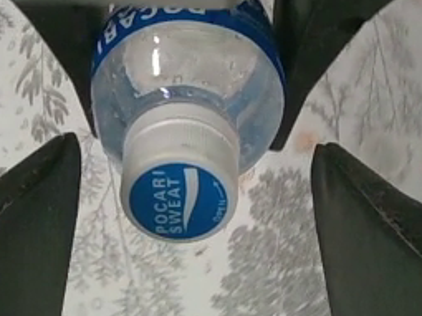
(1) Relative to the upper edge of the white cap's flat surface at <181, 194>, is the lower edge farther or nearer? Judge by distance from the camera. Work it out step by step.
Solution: Normal (right, down, forward): [0.00, 0.56, -0.83]
Result: farther
